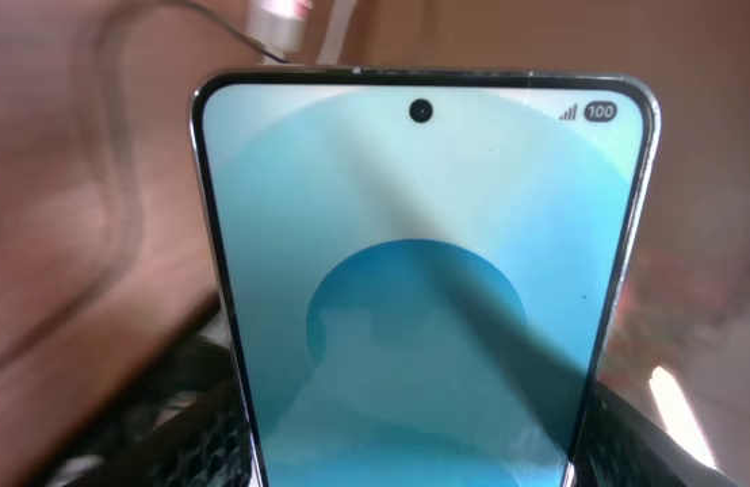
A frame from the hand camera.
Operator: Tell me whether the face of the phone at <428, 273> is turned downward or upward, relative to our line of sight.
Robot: Down
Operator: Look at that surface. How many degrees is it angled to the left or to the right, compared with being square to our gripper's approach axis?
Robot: Left by 1°
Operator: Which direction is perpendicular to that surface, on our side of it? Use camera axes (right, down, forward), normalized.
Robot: [-0.11, 0.37, -0.92]
